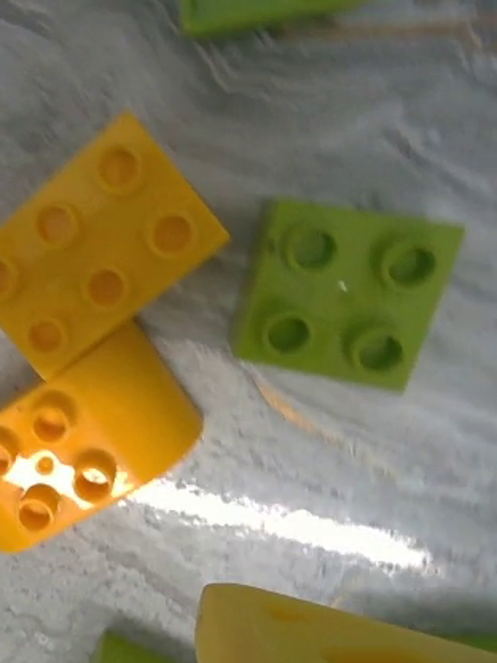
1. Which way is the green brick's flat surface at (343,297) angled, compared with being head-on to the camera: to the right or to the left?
right
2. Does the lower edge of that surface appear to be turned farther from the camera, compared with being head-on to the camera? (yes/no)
yes
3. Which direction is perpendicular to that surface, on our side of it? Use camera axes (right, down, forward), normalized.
[0.12, 0.22, -0.97]
